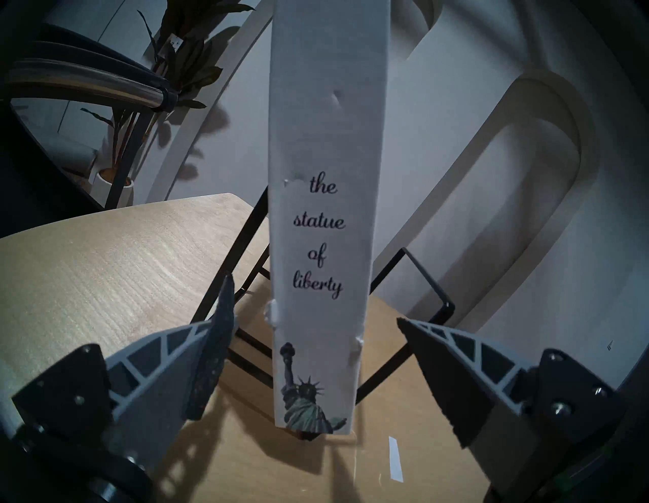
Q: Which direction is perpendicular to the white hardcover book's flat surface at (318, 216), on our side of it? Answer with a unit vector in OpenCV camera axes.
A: (-0.06, 0.31, -0.95)
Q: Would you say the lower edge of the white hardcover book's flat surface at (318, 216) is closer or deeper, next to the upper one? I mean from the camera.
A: deeper
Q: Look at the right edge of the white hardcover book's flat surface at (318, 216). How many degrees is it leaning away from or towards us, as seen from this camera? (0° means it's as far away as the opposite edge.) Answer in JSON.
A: {"direction": "towards", "degrees": 5}
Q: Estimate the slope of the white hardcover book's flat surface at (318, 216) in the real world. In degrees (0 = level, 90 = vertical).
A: 90°
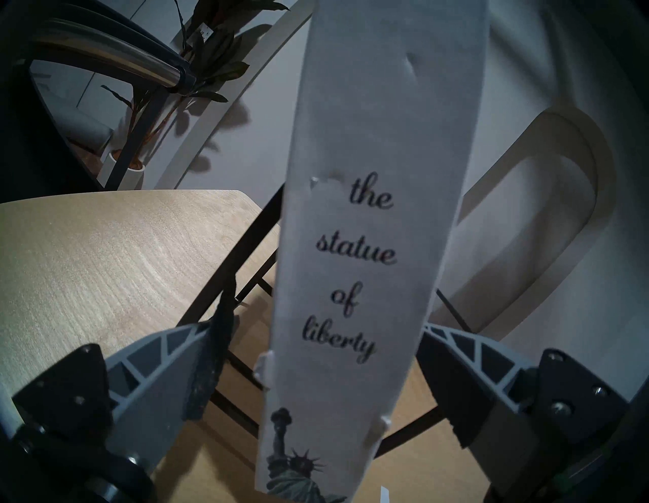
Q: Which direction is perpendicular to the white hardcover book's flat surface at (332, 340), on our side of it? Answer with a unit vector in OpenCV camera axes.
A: (-0.10, 0.20, -0.97)
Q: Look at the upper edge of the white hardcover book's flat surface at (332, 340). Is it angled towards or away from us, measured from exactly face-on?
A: towards
